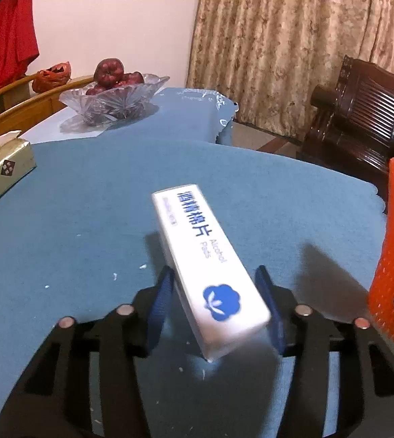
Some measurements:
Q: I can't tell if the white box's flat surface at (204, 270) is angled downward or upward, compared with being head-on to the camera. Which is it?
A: Upward
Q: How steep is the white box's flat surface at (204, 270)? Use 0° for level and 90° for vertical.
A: 4 degrees
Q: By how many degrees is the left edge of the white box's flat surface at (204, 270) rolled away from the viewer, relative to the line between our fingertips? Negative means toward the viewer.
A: -1
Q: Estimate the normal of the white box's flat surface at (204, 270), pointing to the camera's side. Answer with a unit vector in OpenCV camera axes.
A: (-0.03, -0.72, -0.70)
